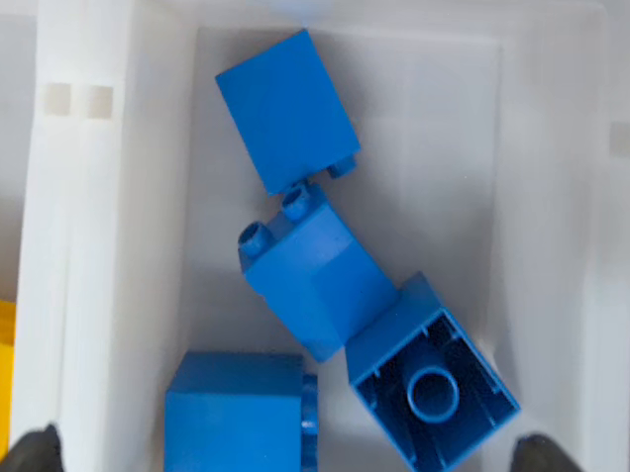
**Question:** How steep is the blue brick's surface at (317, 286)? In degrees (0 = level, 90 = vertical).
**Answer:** 14°

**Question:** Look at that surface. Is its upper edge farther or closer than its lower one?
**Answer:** closer

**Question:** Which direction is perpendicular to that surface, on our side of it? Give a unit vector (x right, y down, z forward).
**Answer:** x=0.14, y=0.34, z=-0.93

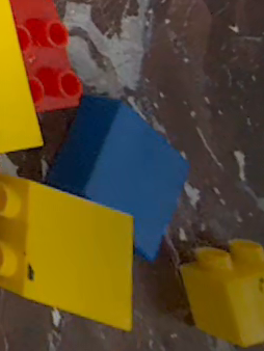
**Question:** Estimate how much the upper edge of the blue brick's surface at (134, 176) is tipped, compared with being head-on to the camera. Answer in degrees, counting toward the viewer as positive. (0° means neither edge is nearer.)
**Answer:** 5

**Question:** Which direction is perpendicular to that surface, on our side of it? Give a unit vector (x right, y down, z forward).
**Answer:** x=0.75, y=0.06, z=-0.66

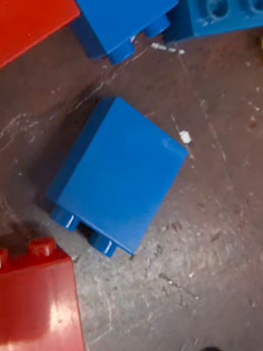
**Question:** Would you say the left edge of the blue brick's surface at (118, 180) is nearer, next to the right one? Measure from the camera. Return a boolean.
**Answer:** true

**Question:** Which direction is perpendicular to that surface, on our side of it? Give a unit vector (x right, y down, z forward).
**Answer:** x=0.42, y=0.11, z=-0.90

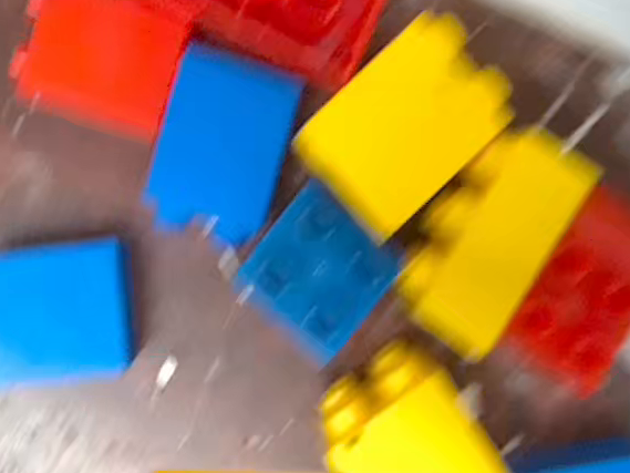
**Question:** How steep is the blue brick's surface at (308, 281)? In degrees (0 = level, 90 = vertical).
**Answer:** 1°

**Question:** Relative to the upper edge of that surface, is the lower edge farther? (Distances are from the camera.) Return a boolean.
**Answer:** true

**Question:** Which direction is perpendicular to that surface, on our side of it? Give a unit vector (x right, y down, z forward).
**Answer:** x=0.03, y=0.09, z=-1.00

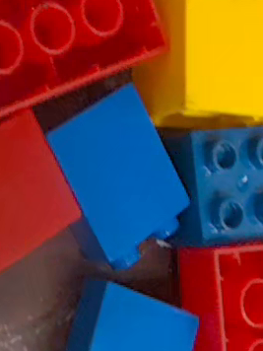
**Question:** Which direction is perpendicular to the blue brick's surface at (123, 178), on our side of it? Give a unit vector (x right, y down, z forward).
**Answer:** x=0.48, y=-0.03, z=-0.88

